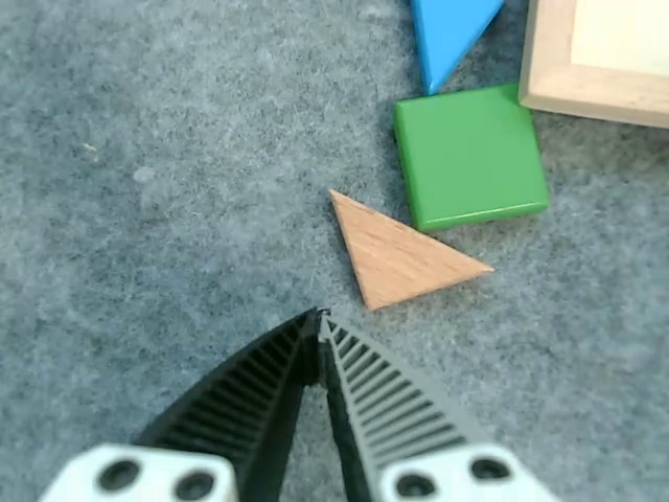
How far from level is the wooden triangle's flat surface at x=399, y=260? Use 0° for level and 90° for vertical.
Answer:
1°
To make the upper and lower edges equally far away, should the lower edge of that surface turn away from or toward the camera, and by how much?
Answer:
Turn it 3° away from the camera
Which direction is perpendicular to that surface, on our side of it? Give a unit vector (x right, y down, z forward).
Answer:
[-0.07, -0.07, -1.00]
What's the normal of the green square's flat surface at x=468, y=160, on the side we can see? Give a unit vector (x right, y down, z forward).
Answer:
[-0.03, -0.09, -1.00]
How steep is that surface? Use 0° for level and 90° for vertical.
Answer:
2°
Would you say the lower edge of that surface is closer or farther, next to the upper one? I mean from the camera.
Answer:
Closer
